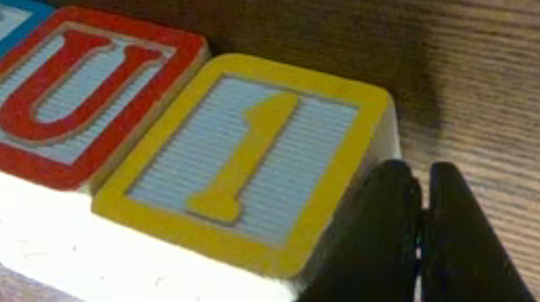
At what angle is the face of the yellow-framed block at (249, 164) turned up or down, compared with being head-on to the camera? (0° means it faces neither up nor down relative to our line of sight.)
up by 37°
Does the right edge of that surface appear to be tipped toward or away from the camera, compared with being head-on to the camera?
toward
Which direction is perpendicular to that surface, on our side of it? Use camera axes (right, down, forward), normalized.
x=-0.21, y=-0.60, z=-0.77
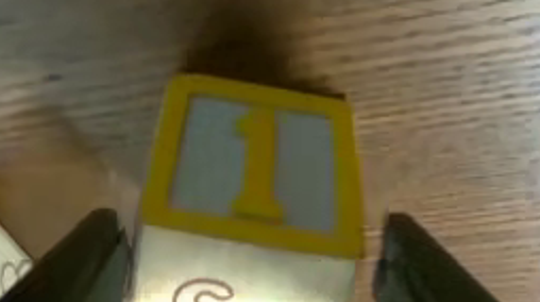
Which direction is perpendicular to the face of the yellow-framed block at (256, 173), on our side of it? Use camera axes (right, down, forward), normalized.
x=0.14, y=-0.61, z=-0.78
